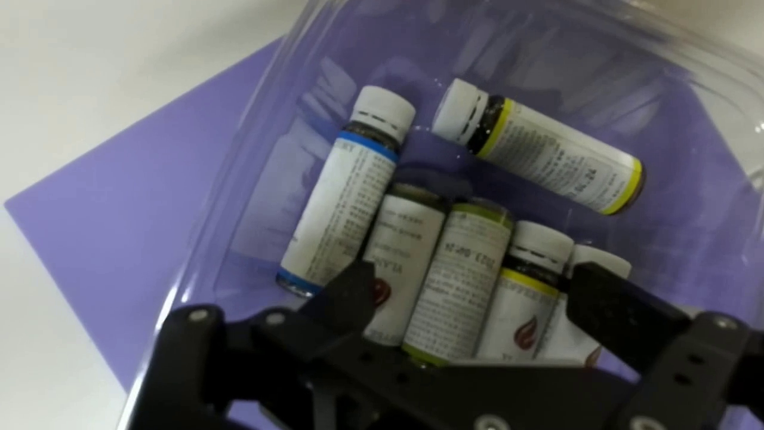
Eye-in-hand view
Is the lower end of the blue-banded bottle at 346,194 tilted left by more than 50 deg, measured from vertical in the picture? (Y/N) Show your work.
Ends: lower 297,294; upper 396,93
Result: N
